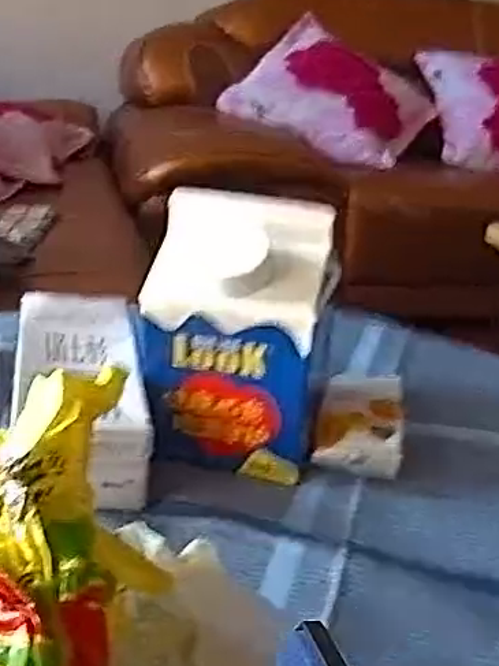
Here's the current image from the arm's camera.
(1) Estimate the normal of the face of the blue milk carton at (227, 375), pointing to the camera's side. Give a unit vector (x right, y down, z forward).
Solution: (-0.18, 0.31, -0.93)
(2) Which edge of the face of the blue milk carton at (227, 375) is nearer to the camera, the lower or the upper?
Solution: The upper edge.
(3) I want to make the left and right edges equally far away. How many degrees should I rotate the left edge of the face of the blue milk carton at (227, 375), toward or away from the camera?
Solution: Turn it 13 deg toward the camera.
